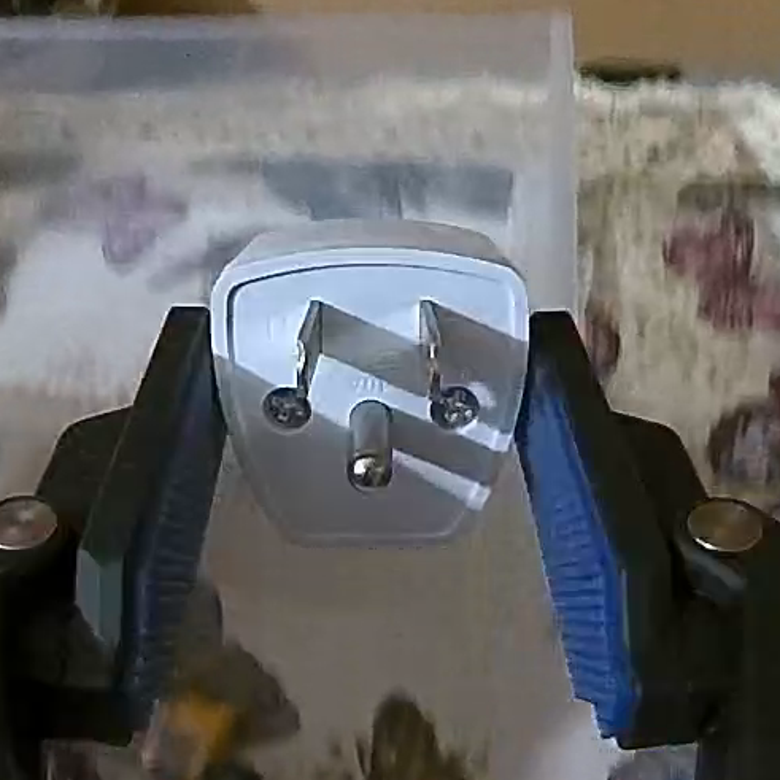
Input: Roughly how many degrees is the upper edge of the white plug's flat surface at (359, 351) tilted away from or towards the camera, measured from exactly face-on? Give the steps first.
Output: Normal (right, down, forward): (-0.07, 0.27, -0.96)
Result: 14° towards the camera.
